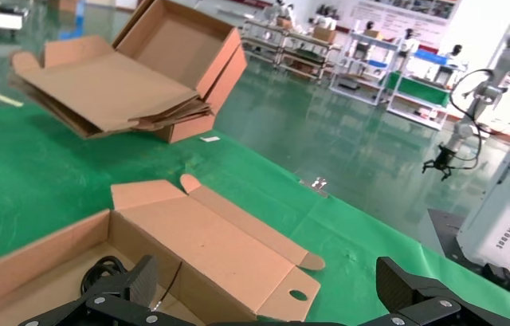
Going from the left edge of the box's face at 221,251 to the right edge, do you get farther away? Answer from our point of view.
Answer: yep
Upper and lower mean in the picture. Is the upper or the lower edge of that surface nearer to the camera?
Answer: lower
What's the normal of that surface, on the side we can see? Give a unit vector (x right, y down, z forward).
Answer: (0.39, -0.90, -0.19)
